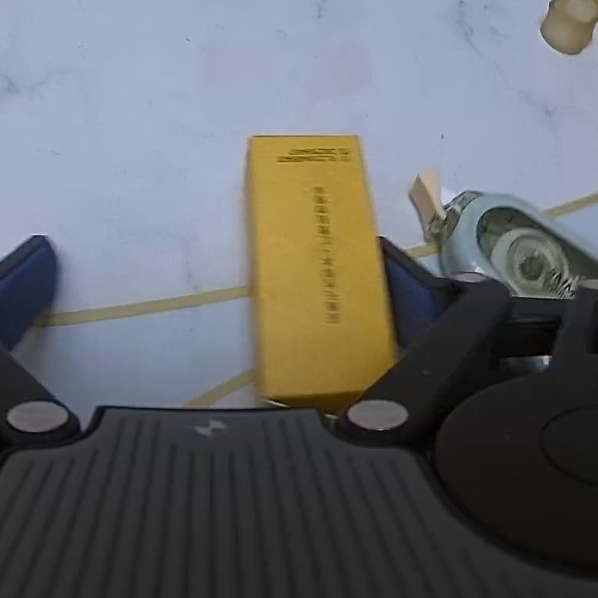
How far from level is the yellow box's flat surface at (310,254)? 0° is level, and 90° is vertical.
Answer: 4°
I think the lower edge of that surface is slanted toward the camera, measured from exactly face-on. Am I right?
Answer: yes
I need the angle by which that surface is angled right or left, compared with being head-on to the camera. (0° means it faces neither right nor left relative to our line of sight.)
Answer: right by 6°
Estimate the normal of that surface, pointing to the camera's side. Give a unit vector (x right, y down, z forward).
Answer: [0.08, -0.34, -0.94]
